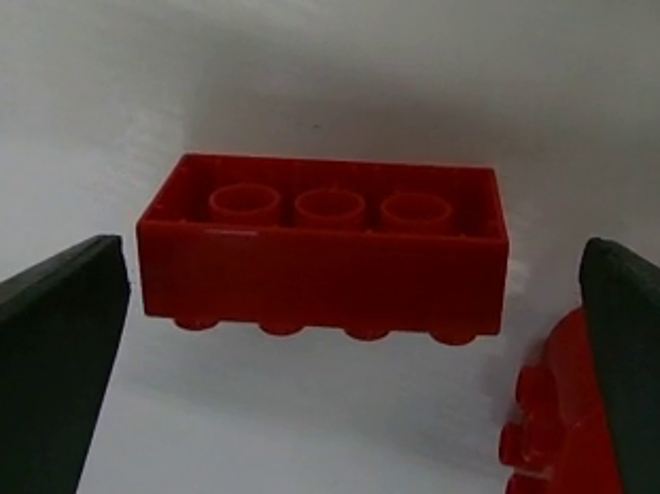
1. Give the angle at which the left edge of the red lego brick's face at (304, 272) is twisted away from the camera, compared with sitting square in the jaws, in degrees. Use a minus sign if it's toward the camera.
2
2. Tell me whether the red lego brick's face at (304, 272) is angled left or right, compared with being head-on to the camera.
left
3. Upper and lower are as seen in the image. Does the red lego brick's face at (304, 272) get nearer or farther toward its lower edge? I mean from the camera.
farther
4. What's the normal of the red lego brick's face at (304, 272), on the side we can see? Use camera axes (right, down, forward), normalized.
x=-0.10, y=0.46, z=-0.88
